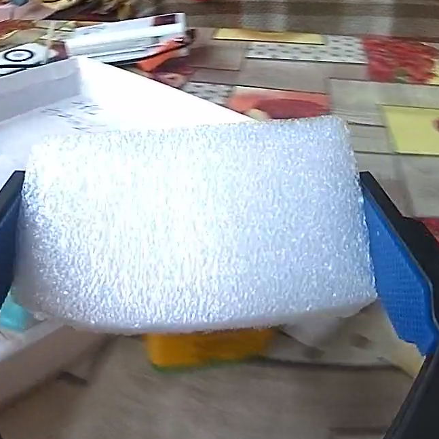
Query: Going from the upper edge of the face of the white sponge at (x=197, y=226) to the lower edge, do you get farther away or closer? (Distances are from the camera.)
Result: closer
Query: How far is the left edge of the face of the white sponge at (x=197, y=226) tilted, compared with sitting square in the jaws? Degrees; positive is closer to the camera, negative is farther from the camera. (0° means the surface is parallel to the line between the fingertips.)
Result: -2
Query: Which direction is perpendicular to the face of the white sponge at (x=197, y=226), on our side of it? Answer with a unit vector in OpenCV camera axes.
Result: [0.03, -0.22, -0.97]
